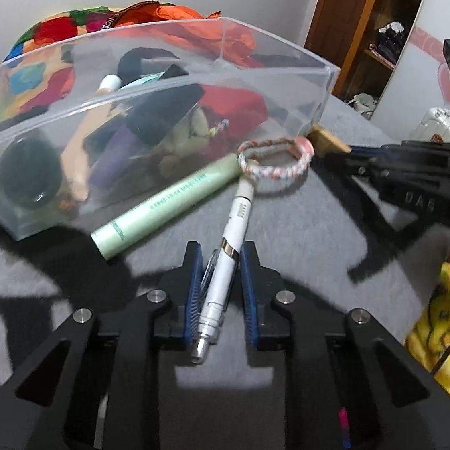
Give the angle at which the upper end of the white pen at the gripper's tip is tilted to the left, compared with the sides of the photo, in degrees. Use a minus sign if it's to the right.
-15
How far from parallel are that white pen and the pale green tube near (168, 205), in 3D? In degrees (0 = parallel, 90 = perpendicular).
32°
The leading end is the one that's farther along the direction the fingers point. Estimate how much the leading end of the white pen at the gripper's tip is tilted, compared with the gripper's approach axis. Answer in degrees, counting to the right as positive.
17
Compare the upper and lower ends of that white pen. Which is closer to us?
Lower
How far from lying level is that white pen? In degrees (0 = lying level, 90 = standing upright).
5°
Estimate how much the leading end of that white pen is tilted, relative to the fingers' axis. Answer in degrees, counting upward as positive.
35
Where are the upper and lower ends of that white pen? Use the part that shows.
(247, 176) and (198, 363)
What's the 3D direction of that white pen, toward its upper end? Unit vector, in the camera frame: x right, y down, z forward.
[0.23, -0.83, 0.51]
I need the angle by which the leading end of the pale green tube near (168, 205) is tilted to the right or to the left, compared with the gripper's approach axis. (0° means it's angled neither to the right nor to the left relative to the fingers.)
Right by 48°
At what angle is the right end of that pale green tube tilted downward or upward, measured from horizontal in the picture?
Up by 31°
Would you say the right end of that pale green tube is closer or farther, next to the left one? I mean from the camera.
Farther
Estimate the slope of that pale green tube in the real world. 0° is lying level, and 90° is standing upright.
0°
